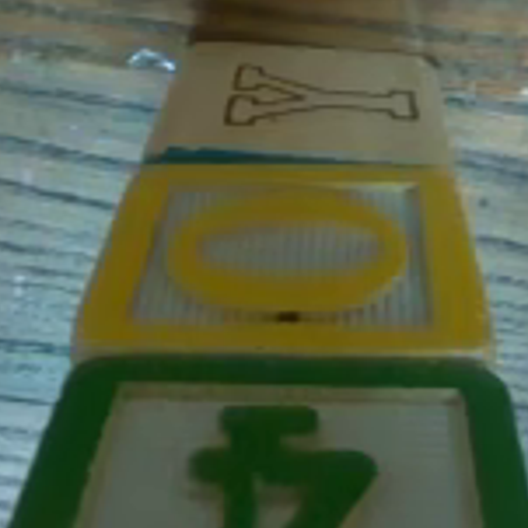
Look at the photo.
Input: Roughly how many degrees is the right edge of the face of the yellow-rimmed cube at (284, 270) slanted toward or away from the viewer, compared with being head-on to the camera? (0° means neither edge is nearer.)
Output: 5 deg away
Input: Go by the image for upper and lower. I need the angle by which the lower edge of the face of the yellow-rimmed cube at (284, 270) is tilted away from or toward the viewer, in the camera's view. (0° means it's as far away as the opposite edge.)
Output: 58 deg toward
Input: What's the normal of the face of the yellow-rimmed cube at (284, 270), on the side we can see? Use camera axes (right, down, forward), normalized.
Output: [0.04, -0.85, -0.53]
